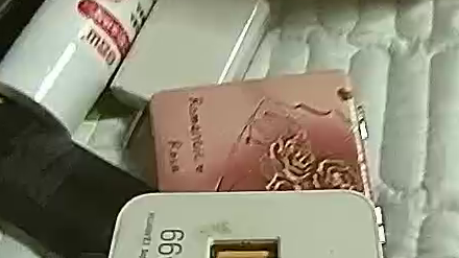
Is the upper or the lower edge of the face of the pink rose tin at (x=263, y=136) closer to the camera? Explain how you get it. Normal (right, down, forward): x=-0.06, y=-0.32, z=-0.95
Result: The lower edge.
